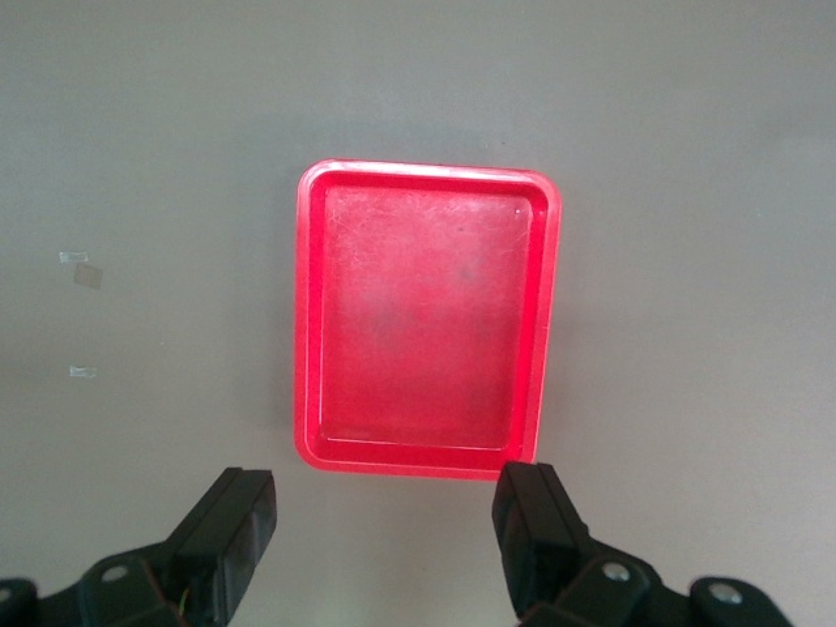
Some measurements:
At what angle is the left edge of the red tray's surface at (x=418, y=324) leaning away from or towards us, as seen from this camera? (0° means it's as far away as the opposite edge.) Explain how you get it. Normal (right, down, forward): (-0.03, 0.18, -0.98)
Result: away by 1°
